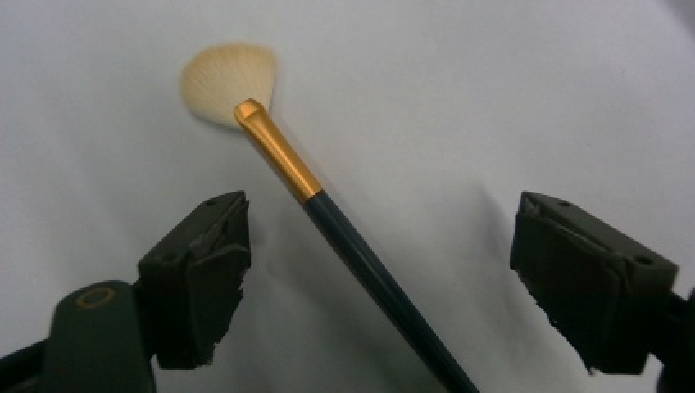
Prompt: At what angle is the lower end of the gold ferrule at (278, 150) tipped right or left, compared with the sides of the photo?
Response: 37 degrees right.

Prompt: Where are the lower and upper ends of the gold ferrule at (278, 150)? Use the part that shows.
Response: (313, 196) and (242, 102)

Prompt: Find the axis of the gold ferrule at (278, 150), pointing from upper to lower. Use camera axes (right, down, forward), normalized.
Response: [0.61, 0.79, -0.02]

